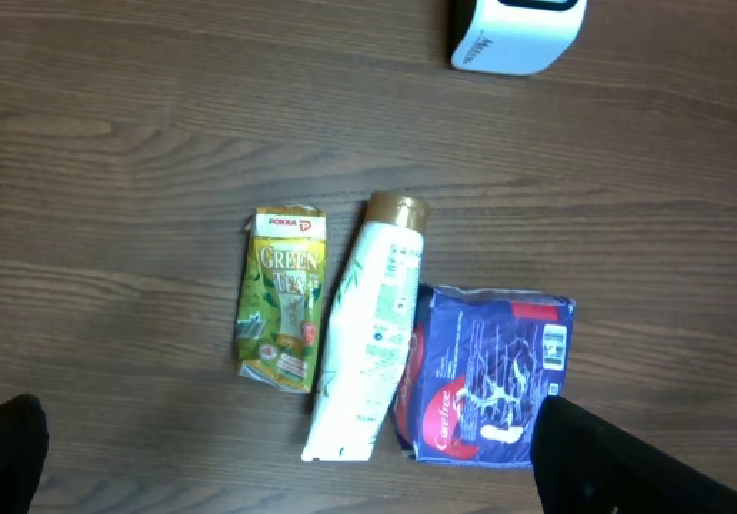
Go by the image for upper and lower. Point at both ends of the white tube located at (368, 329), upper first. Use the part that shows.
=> (401, 196) and (333, 470)
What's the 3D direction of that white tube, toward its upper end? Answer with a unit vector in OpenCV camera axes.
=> [0.23, -0.96, 0.13]
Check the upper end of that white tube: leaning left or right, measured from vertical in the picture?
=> Right
